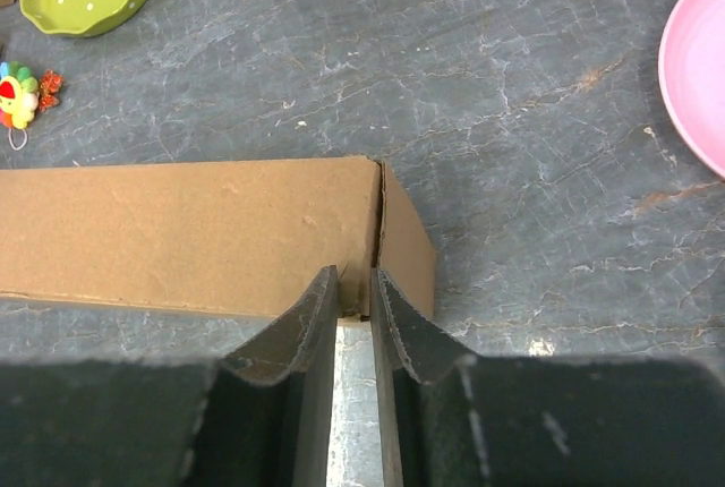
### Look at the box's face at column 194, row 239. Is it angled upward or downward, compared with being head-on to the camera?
up

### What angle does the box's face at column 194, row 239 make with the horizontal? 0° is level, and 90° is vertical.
7 degrees

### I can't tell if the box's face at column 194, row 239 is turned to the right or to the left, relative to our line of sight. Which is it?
left

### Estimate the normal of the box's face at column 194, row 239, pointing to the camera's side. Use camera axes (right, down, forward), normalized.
(-0.24, -0.27, -0.93)

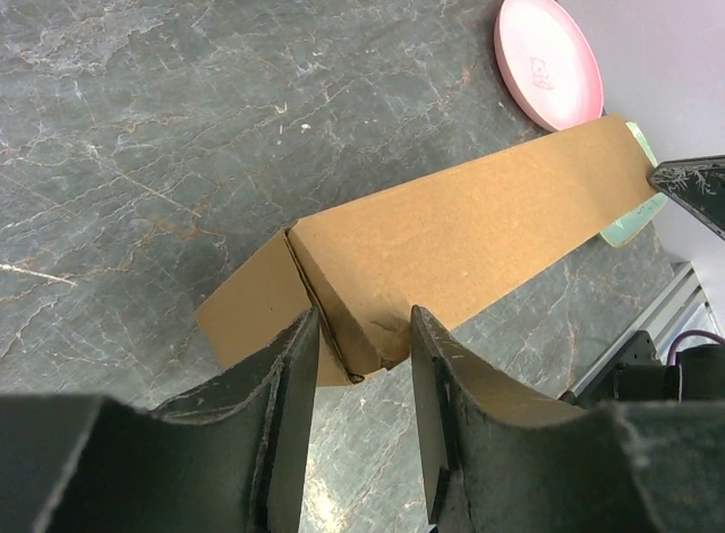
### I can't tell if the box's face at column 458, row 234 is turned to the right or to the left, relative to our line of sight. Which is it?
right

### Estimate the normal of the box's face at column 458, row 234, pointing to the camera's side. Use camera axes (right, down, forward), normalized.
(0.44, -0.33, -0.84)

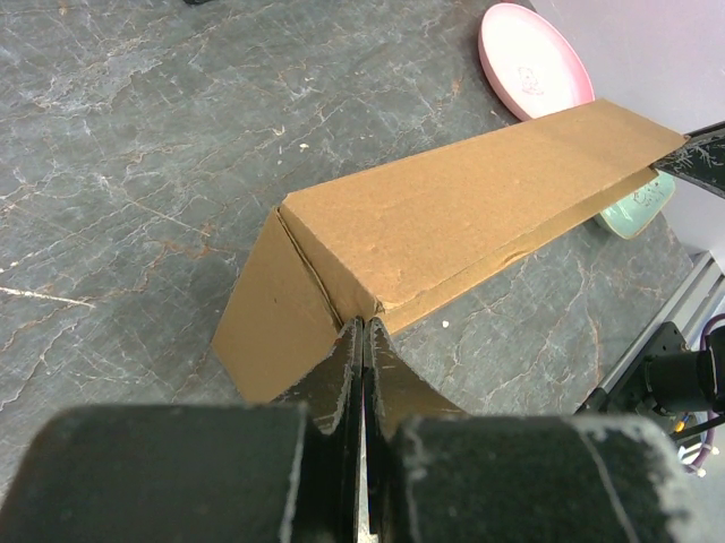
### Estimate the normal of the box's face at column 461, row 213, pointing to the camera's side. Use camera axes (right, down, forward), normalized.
(0.17, -0.66, -0.73)

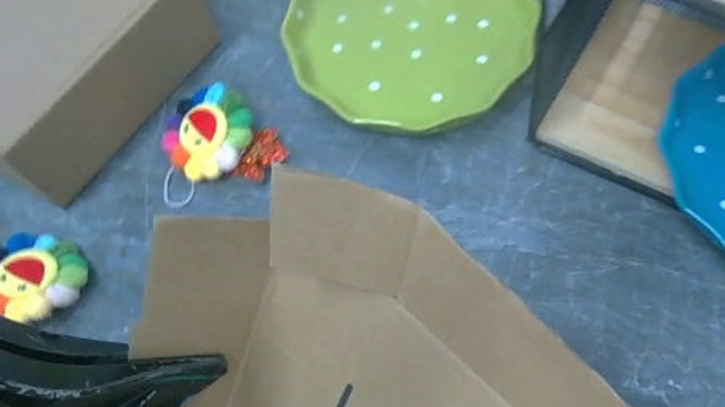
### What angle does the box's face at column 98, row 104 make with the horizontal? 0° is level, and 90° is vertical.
90 degrees

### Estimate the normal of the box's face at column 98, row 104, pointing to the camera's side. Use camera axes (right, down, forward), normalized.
(0.79, 0.42, -0.45)

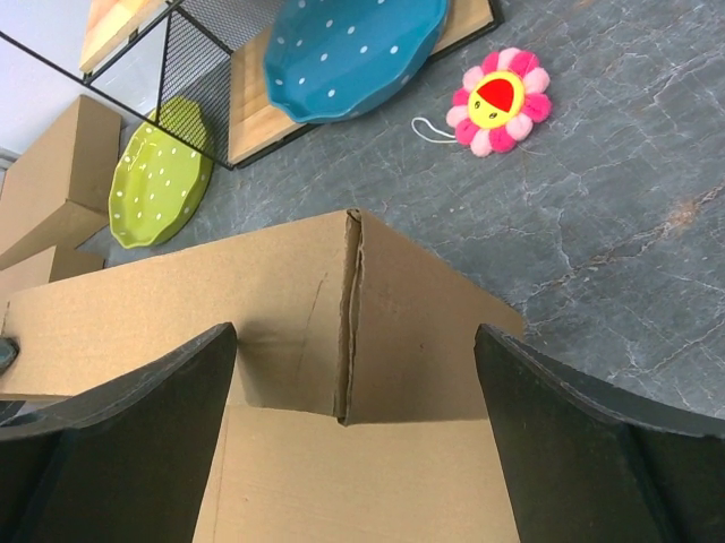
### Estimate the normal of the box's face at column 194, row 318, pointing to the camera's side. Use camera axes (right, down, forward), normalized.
(-0.55, -0.25, -0.80)

